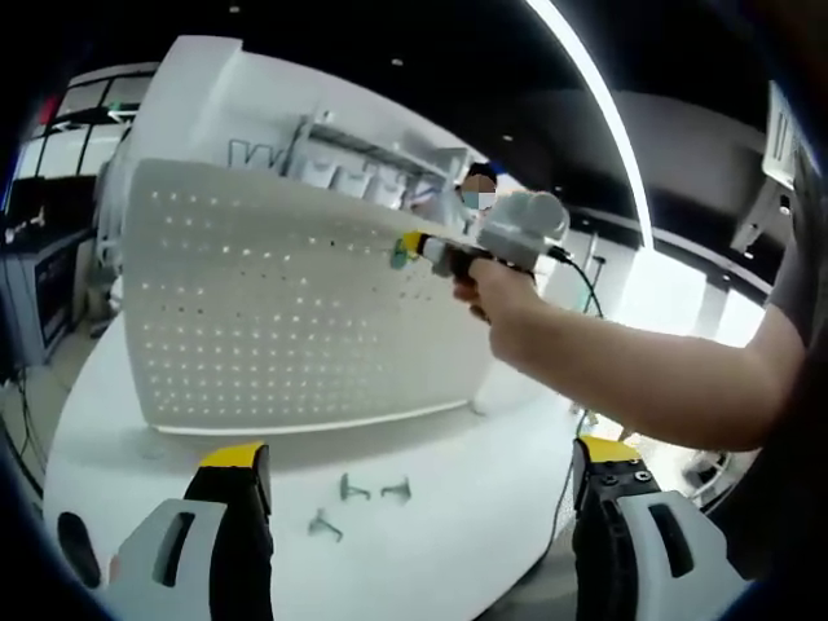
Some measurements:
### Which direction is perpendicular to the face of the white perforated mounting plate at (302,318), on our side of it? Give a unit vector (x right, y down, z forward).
(0.55, 0.39, -0.74)

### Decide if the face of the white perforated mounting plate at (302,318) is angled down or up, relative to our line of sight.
down

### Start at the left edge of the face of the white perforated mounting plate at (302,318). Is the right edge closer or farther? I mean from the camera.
farther

